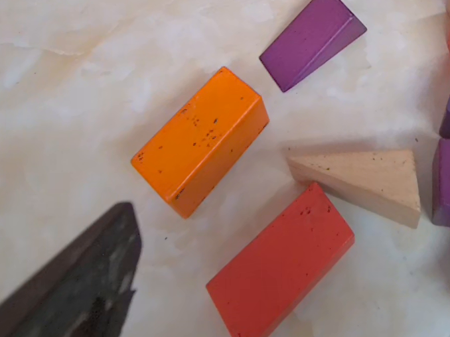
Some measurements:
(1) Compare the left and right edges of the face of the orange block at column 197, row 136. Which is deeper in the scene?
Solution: Left.
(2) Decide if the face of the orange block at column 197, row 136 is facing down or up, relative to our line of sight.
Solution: Up.
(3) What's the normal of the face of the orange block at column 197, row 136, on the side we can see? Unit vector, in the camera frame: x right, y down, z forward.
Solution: x=-0.23, y=-0.32, z=-0.92
